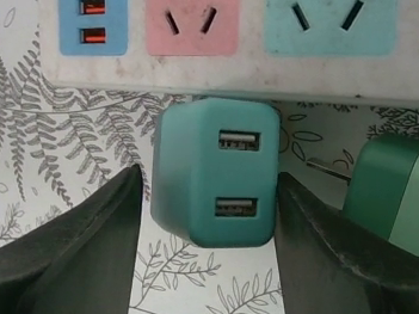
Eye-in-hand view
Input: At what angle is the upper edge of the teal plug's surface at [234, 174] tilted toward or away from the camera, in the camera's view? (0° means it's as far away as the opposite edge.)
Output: toward by 7 degrees
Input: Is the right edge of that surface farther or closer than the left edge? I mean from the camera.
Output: farther
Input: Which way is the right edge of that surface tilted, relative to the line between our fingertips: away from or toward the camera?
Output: away
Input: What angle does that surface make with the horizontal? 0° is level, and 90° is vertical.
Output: 51 degrees
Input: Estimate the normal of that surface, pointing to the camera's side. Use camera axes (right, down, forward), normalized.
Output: x=0.28, y=0.08, z=-0.96
